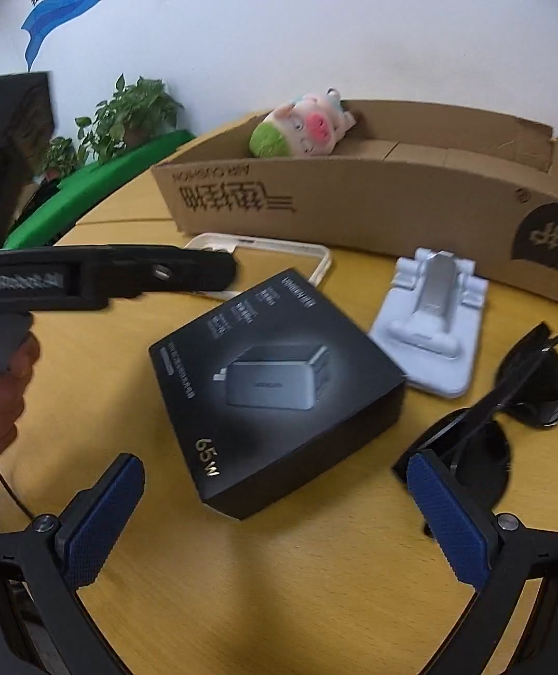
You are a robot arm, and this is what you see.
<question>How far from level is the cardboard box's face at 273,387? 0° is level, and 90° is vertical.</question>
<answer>0°.</answer>
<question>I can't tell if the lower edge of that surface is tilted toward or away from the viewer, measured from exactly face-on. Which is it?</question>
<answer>Toward.</answer>
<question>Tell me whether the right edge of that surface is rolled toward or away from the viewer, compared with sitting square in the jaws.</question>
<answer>Toward.</answer>
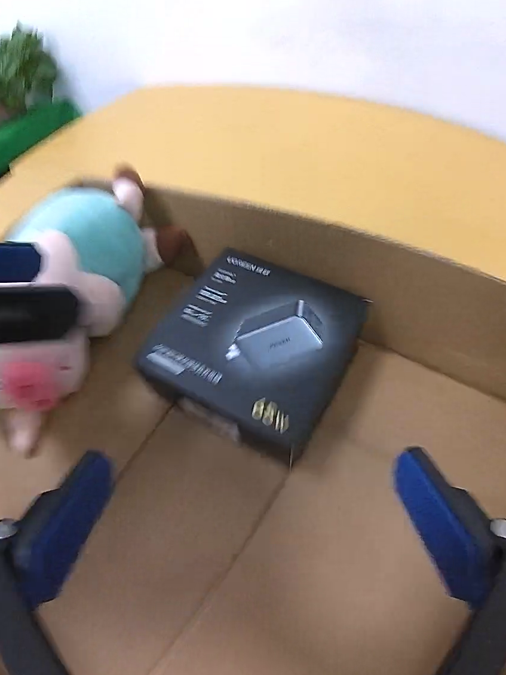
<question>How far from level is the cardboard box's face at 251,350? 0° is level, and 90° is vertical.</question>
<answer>4°.</answer>
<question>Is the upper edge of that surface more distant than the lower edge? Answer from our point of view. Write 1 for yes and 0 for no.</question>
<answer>1</answer>
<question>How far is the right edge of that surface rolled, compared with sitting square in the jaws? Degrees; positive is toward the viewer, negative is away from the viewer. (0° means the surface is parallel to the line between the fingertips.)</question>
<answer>5</answer>
